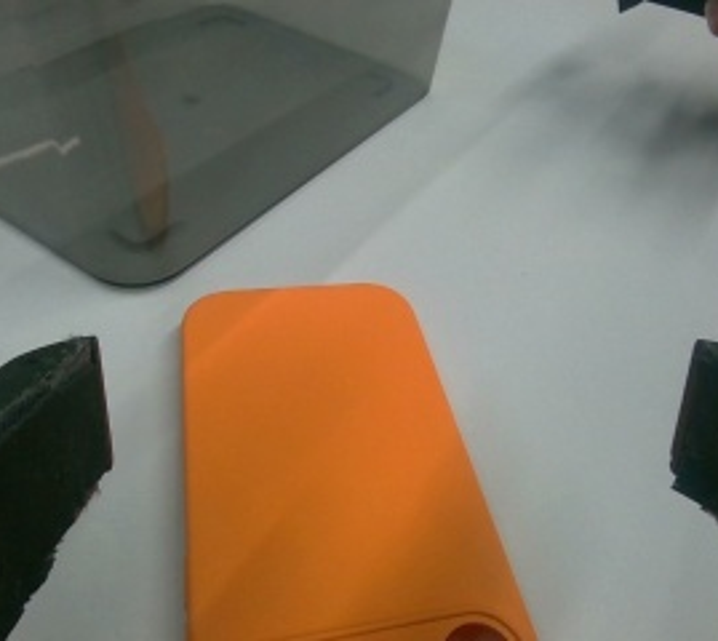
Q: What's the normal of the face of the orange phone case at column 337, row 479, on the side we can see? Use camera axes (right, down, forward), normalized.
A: [0.13, -0.68, -0.72]
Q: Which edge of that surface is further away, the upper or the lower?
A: upper
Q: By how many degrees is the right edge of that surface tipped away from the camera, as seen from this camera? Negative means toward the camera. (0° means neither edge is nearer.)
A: 7
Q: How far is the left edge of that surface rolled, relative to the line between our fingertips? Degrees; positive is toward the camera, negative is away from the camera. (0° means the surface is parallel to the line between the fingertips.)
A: 6
